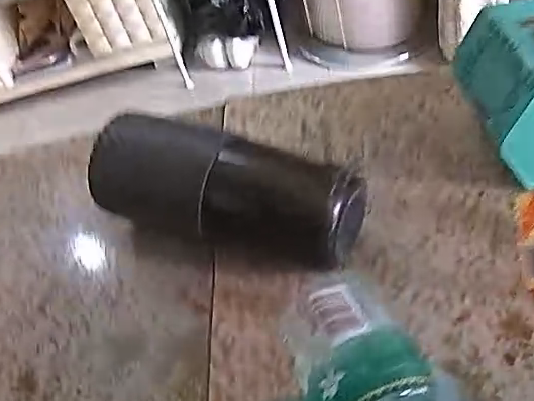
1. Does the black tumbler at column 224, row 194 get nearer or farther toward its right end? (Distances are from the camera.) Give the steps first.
Ends: right column 359, row 236; left column 89, row 155
Axis, left to right (right, down, forward): [0.90, 0.27, -0.35]
Result: Nearer.
